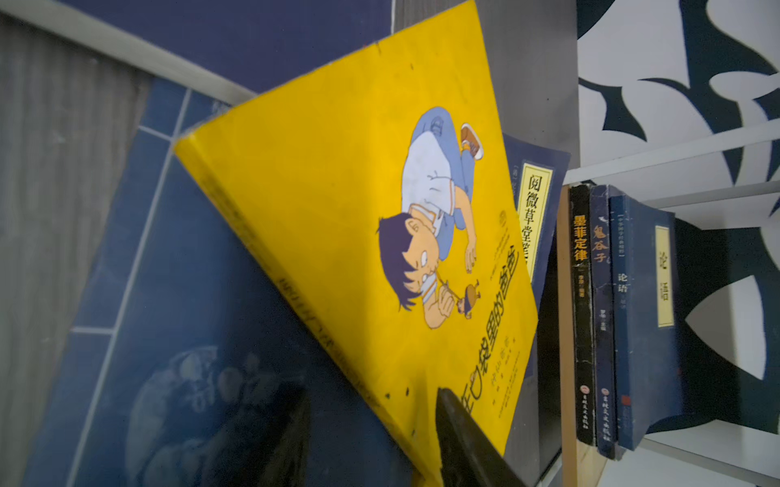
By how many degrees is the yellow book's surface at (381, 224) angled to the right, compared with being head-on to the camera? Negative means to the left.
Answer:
45
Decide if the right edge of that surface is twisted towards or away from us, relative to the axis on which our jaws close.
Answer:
away from us
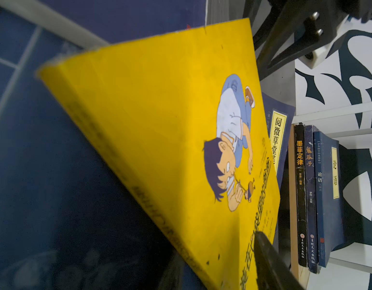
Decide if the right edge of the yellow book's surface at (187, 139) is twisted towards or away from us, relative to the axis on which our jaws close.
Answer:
away from us
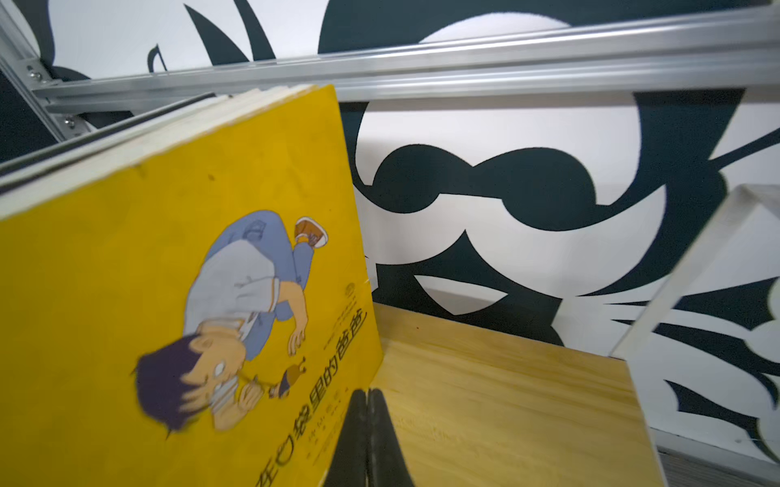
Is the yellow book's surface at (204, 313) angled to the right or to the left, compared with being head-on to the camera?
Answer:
to the right
